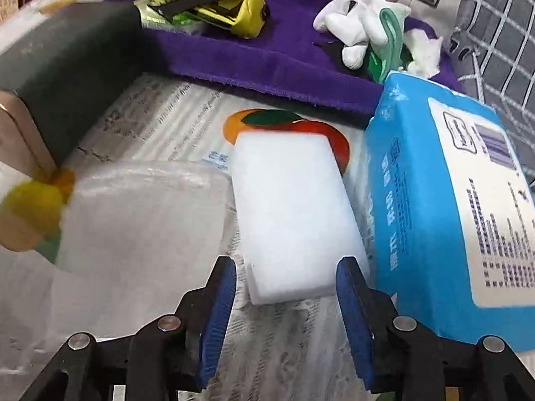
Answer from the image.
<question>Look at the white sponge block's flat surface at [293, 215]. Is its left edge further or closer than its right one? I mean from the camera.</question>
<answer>Closer</answer>
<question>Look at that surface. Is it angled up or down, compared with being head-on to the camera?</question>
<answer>Up</answer>
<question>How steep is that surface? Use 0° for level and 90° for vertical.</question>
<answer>2 degrees</answer>
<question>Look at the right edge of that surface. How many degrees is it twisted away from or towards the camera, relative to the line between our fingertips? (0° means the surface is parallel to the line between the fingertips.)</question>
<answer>Away from the camera by 8 degrees</answer>
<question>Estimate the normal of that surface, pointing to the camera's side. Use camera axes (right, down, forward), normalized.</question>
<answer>[0.09, -0.54, -0.84]</answer>
